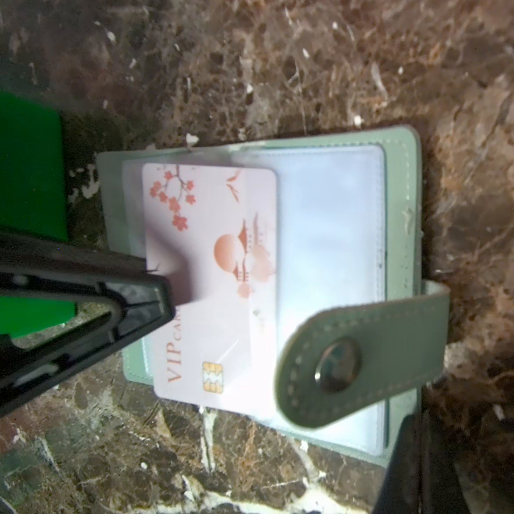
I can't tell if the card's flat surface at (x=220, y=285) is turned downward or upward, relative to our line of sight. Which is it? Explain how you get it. Normal (right, down, forward): (-0.73, 0.13, -0.67)
Result: Downward.
